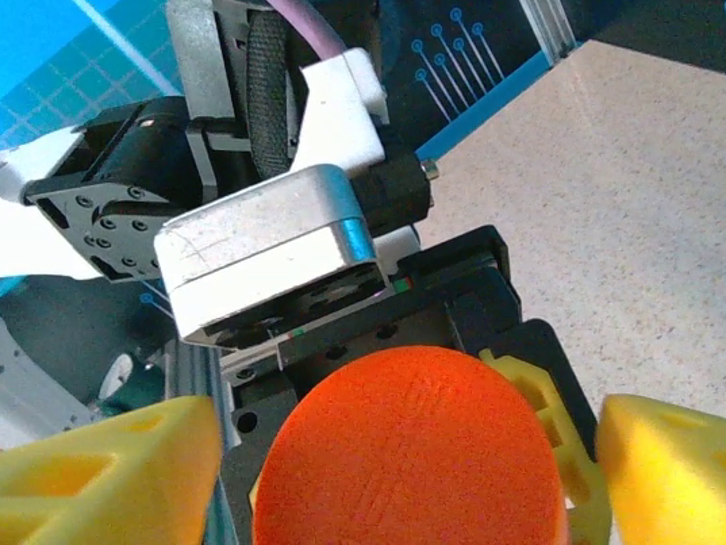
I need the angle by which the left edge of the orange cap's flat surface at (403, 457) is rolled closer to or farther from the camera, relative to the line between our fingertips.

9 degrees farther from the camera

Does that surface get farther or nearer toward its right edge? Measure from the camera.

nearer

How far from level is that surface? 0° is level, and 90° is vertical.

22 degrees

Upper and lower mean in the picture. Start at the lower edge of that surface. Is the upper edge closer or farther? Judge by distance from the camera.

farther

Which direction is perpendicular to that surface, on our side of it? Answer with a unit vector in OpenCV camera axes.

[-0.23, -0.61, -0.76]

